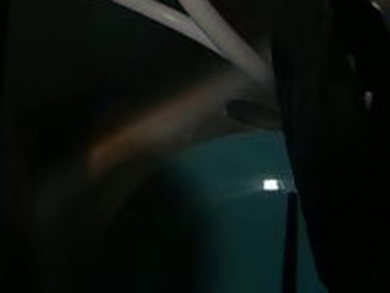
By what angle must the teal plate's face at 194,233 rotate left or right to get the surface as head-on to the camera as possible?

Turn it right by 13°

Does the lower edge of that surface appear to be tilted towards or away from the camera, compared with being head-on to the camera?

Towards the camera

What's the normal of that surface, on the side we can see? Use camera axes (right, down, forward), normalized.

[-0.20, -0.55, -0.81]

